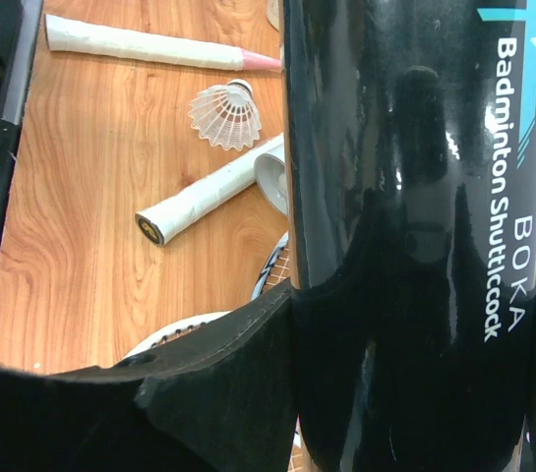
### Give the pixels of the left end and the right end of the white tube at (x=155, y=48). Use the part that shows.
(x=45, y=32) and (x=244, y=60)

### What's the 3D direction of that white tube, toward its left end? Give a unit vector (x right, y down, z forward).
(-0.98, 0.06, -0.20)

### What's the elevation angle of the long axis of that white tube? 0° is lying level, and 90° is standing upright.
1°

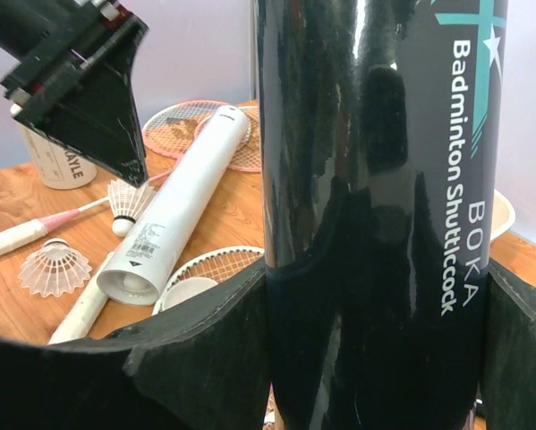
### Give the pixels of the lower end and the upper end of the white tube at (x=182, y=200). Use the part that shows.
(x=119, y=301) and (x=239, y=109)

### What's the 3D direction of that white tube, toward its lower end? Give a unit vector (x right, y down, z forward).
(-0.22, 0.66, -0.72)

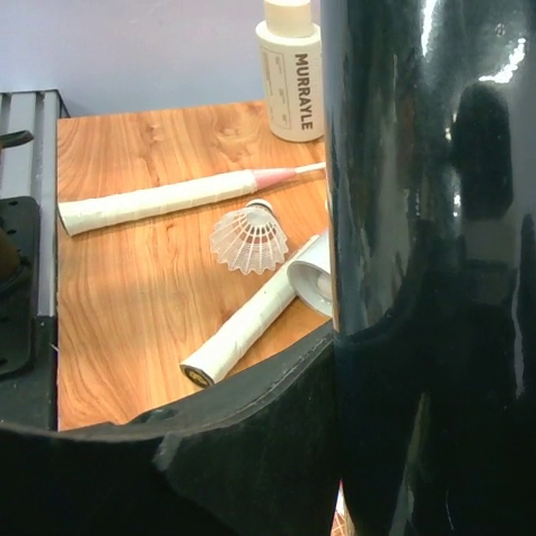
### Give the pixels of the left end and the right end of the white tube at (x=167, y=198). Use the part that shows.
(x=62, y=221) and (x=256, y=179)

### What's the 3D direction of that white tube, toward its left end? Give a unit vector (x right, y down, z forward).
(-0.95, 0.31, -0.10)

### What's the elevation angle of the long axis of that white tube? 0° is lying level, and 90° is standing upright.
1°

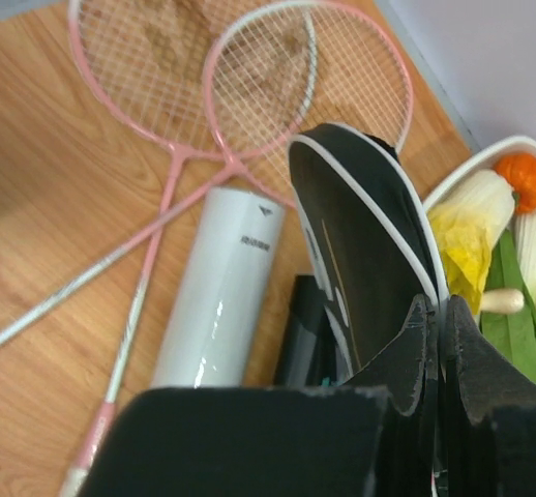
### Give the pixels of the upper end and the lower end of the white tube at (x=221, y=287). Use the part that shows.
(x=246, y=191) and (x=195, y=391)

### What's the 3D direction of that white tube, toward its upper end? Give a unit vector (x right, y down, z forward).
(0.22, -0.97, 0.13)

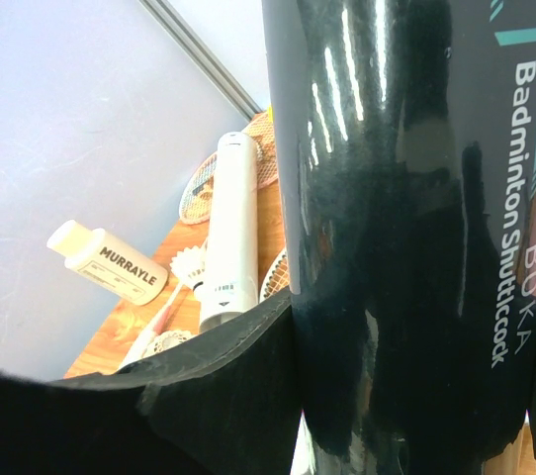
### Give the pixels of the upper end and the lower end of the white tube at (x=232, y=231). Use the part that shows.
(x=236, y=132) and (x=228, y=331)

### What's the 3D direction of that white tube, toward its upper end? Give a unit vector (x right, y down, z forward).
(-0.03, -0.67, 0.74)

